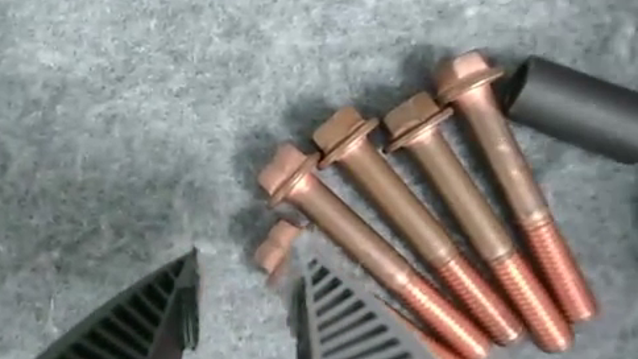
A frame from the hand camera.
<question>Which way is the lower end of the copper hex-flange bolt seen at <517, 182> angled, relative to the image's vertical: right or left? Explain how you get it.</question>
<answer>Ends: lower <586, 319>; upper <453, 56>
Result: Right</answer>
